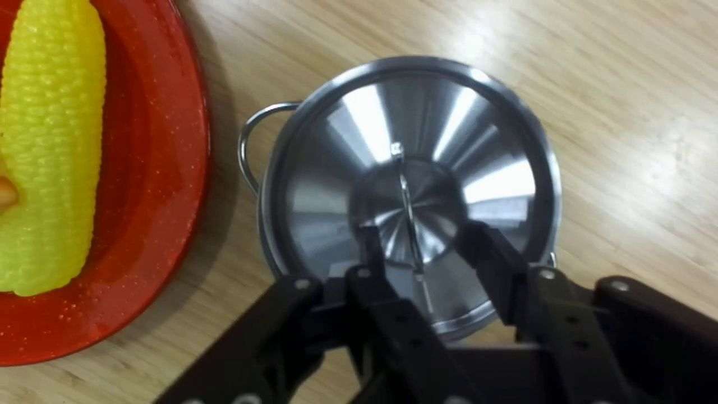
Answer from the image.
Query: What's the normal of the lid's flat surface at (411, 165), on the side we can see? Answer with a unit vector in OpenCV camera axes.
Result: x=-0.05, y=0.18, z=-0.98
